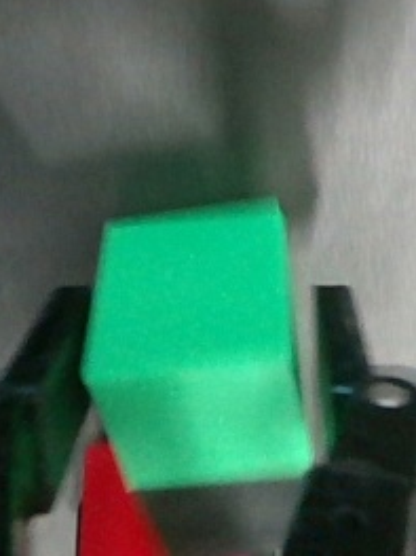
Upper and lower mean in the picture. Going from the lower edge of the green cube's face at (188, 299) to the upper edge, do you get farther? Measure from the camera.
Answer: yes
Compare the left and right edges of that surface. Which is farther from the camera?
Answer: left
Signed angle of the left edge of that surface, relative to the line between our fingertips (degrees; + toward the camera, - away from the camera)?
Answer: -6
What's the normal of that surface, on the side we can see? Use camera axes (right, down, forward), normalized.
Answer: [-0.17, -0.63, -0.76]
